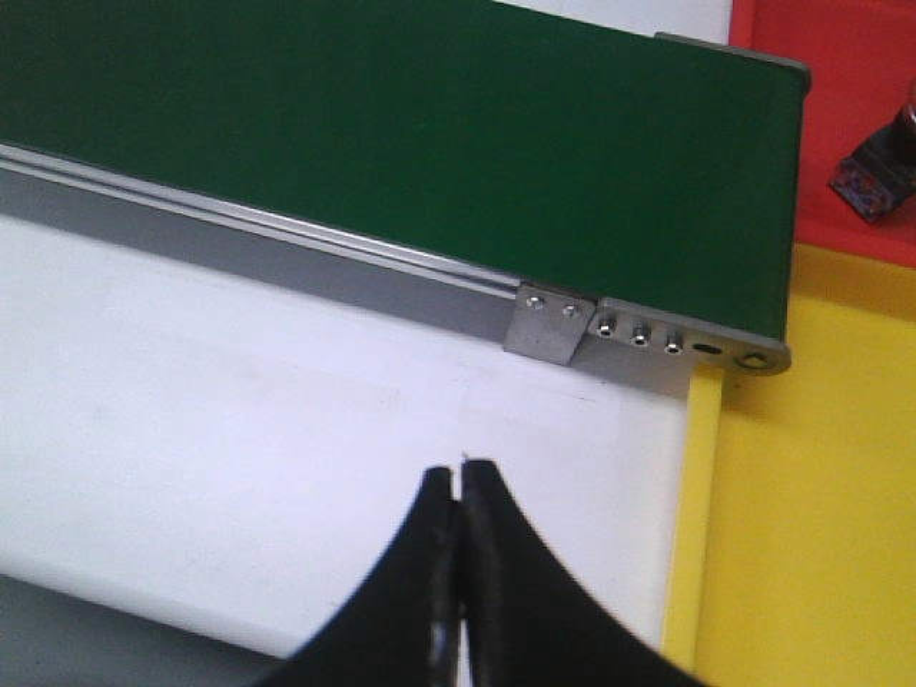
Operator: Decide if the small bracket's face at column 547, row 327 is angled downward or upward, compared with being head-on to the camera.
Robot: Down
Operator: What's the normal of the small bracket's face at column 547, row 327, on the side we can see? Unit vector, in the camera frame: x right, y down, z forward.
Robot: x=-0.26, y=0.88, z=-0.40
